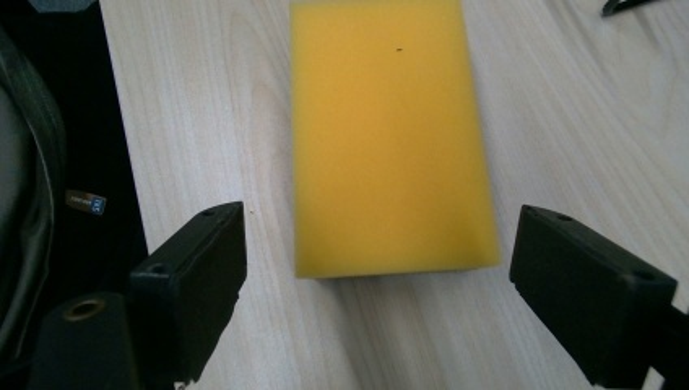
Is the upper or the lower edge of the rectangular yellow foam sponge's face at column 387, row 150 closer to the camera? lower
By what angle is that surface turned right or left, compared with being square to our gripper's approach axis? 4 degrees left
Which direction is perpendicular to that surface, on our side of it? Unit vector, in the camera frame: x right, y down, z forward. [-0.05, -0.22, -0.97]
